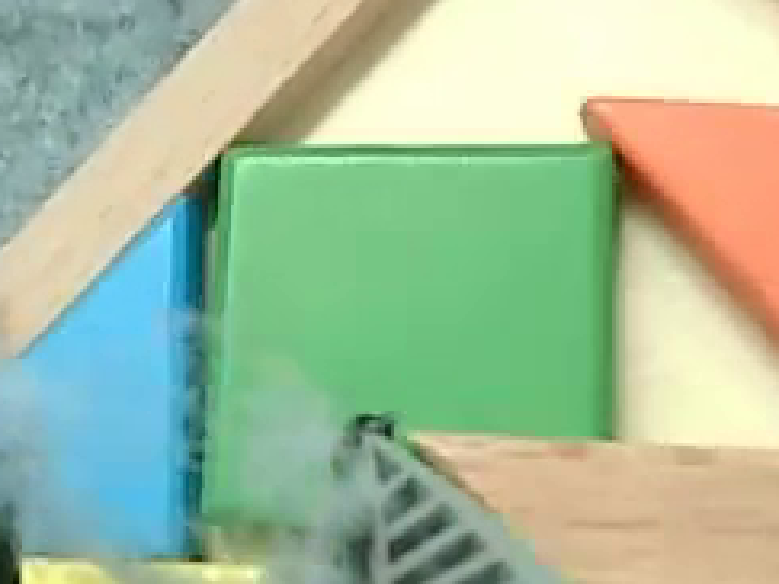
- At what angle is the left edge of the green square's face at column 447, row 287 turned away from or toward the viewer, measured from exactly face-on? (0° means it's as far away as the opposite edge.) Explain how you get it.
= Normal (right, down, forward): (-0.07, -0.20, -0.98)
Result: away by 2 degrees
